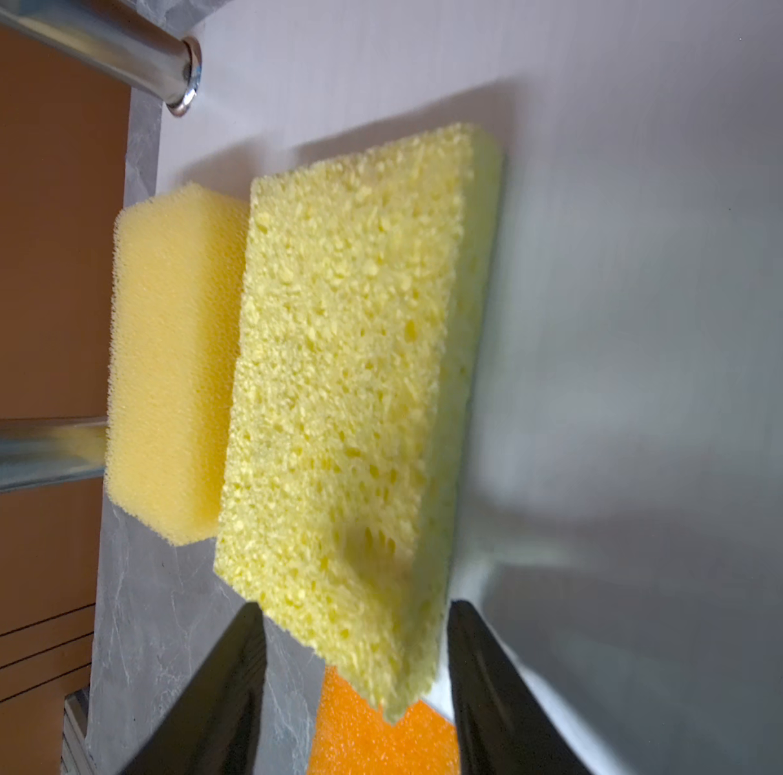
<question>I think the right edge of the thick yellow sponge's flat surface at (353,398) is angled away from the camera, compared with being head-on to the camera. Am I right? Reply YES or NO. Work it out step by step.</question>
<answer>Normal (right, down, forward): x=-0.60, y=0.01, z=-0.80
Result: NO</answer>
